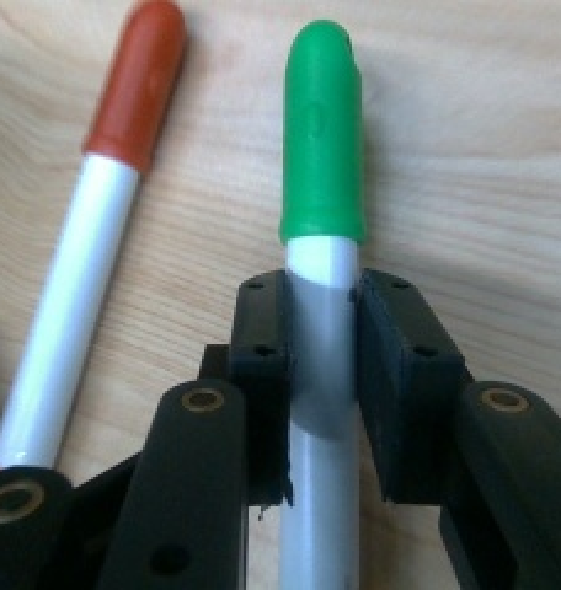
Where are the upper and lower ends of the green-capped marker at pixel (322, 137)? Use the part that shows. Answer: (318, 20) and (326, 243)
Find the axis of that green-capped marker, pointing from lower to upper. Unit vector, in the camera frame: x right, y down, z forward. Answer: x=-0.02, y=-0.99, z=0.16
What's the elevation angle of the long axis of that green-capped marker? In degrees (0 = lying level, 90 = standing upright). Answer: 0°
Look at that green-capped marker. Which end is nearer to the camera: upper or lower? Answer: Lower
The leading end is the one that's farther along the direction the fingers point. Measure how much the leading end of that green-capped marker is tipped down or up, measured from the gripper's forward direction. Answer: 63° up
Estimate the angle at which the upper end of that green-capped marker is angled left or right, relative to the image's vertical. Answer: 2° left
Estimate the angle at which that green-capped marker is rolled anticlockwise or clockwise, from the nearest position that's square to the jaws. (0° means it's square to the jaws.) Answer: 1° anticlockwise
